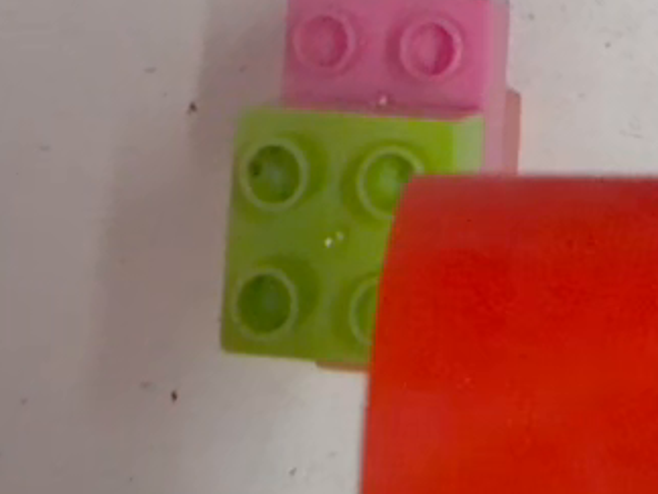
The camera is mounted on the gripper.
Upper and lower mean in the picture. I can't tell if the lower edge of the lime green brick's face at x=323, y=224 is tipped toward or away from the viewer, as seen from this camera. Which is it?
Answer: away
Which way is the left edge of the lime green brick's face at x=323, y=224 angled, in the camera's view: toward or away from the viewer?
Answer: away
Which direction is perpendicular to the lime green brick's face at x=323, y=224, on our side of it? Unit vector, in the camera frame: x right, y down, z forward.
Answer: [-0.24, 0.16, -0.96]
